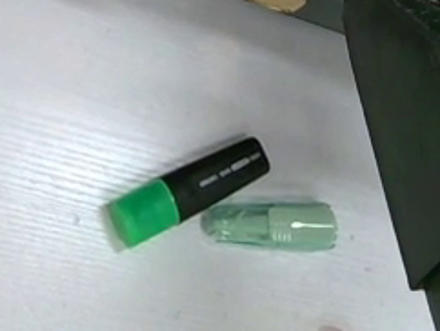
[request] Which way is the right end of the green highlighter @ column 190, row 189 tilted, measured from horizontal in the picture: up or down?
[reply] up
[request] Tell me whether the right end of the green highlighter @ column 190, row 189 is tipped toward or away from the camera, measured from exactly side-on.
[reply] away
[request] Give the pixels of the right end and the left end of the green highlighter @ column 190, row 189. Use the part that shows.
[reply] column 264, row 152 and column 114, row 227
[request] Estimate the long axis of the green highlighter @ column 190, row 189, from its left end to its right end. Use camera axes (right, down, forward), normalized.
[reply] x=0.77, y=-0.37, z=0.53
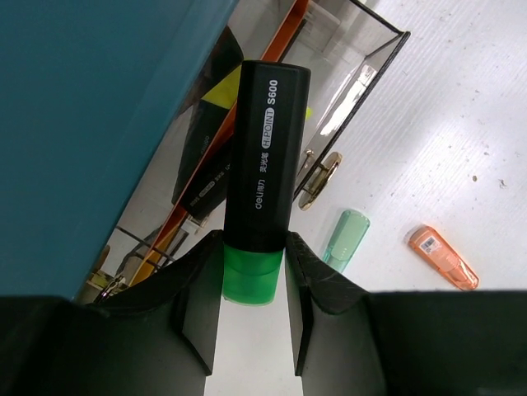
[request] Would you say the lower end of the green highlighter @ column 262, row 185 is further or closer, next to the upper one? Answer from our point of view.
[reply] further
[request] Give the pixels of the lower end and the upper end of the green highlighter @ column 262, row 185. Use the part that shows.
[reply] column 245, row 304 and column 280, row 63
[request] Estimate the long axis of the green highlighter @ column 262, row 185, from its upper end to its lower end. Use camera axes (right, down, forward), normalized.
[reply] x=-0.14, y=0.92, z=0.37
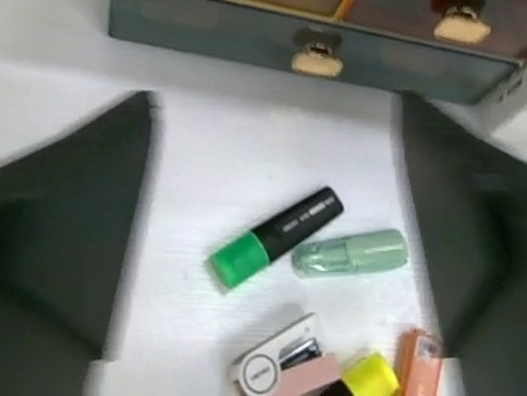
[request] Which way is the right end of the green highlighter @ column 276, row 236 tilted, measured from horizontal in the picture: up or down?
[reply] up
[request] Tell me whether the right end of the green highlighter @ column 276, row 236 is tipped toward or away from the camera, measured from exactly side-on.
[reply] away
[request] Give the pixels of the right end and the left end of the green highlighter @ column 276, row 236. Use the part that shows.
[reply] column 337, row 196 and column 212, row 278
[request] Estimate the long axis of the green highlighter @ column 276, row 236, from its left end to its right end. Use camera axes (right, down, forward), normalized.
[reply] x=0.79, y=-0.46, z=0.41
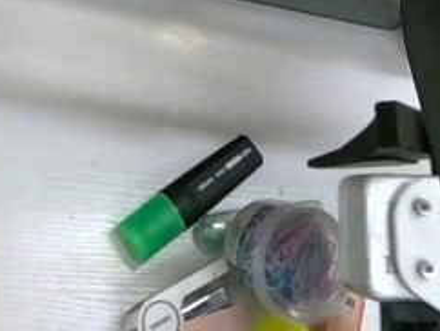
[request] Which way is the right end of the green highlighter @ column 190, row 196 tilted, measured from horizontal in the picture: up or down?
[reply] up
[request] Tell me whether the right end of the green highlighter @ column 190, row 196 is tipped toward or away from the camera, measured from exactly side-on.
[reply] away
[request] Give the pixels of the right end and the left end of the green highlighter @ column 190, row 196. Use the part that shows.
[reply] column 254, row 147 and column 123, row 248
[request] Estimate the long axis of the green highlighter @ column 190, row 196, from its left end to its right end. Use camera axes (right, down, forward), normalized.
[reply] x=0.69, y=-0.51, z=0.51
